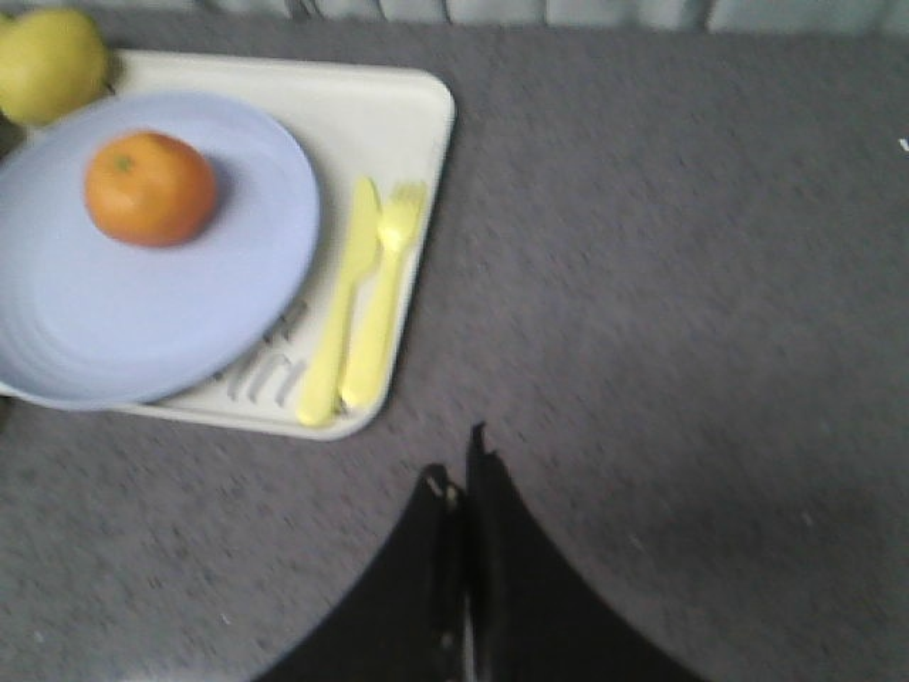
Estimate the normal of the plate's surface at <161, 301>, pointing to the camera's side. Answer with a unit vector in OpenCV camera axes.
[-0.08, -0.36, -0.93]
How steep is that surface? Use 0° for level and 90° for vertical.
1 deg.
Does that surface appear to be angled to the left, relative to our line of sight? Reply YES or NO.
YES
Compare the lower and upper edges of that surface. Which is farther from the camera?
Upper.
